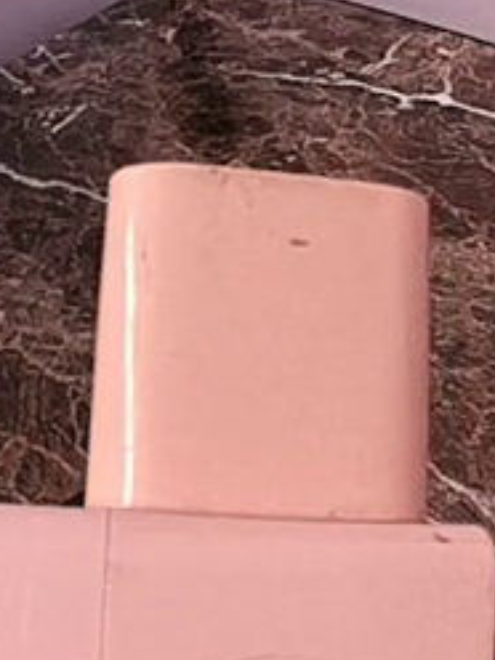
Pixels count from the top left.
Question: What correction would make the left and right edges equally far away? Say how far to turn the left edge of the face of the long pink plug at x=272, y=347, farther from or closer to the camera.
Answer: Turn it farther from the camera by 11 deg

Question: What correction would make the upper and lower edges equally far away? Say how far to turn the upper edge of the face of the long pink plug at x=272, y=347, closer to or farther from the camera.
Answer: Turn it closer to the camera by 12 deg

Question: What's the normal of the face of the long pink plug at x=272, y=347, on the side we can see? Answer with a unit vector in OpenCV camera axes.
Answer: x=0.17, y=-0.22, z=-0.96

